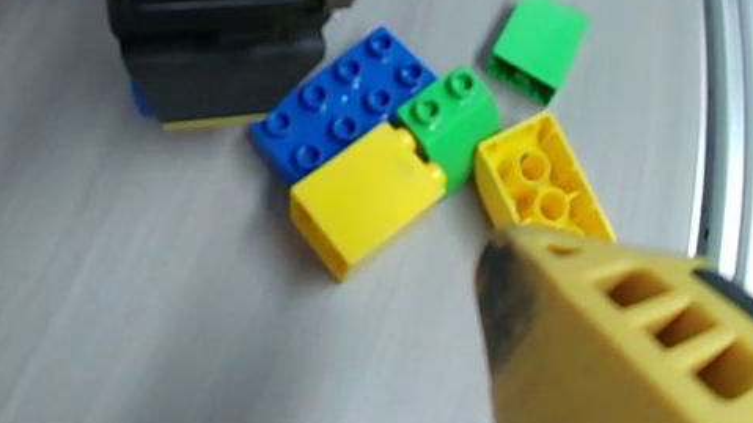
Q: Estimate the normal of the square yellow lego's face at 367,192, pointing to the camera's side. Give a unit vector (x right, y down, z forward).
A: x=0.12, y=-0.29, z=-0.95
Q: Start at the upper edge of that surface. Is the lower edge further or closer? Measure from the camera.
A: Closer.
